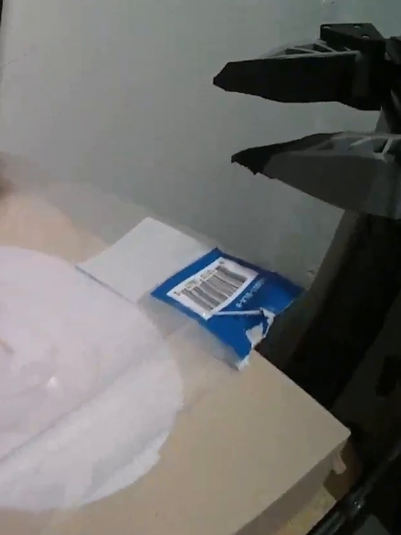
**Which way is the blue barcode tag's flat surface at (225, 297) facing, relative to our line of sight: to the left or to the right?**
To the right.

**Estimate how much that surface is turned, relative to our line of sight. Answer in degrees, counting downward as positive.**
-55

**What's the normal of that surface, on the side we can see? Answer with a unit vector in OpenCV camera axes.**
[0.15, -0.83, -0.53]

